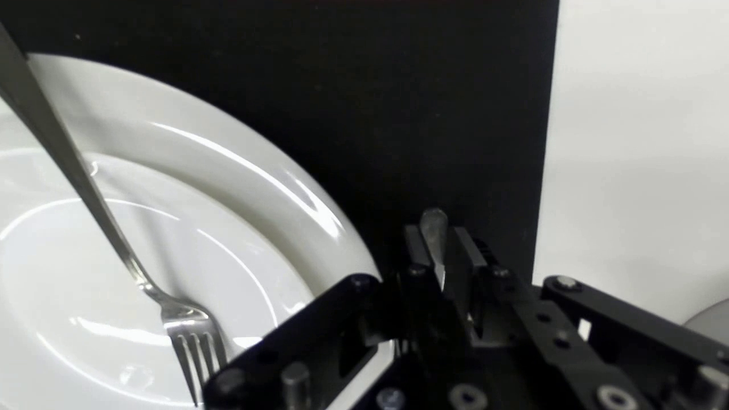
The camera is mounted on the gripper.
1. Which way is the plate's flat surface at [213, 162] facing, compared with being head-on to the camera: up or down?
Down.
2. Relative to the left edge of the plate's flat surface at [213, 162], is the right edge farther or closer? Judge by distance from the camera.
Closer.
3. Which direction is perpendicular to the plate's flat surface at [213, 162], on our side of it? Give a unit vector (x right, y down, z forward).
[-0.11, 0.52, -0.85]
